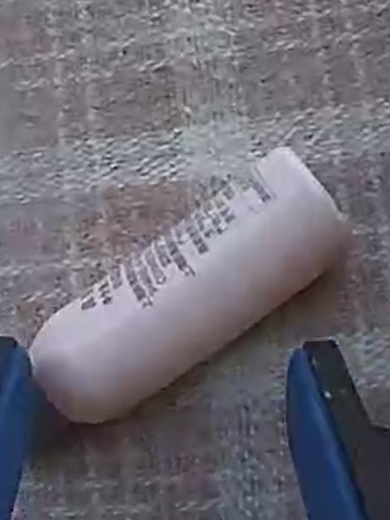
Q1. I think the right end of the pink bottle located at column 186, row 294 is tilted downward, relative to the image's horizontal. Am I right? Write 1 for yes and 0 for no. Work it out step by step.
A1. Ends: right column 327, row 193; left column 43, row 391
Result: 0

